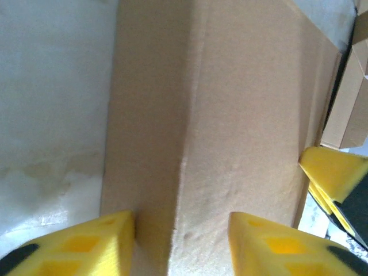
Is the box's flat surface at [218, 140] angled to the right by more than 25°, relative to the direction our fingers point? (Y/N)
Y
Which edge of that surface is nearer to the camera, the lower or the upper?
the upper edge
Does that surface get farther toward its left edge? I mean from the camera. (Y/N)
N
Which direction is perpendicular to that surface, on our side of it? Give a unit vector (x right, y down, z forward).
x=0.70, y=0.17, z=-0.70
